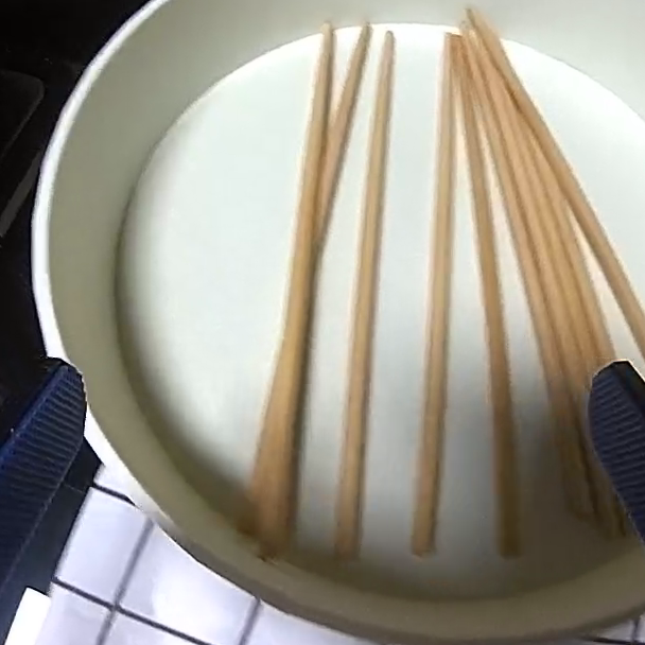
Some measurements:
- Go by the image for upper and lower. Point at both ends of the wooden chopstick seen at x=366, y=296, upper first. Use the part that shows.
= x=386, y=32 and x=341, y=558
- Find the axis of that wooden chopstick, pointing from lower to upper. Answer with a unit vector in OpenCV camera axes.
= x=0.11, y=-0.92, z=0.38
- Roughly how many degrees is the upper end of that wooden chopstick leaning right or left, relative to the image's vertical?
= Right by 5 degrees.
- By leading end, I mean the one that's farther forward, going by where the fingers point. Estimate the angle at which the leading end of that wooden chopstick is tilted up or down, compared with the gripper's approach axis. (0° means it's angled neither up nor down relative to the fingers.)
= Up by 40 degrees.
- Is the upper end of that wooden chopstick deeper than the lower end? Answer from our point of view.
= Yes.
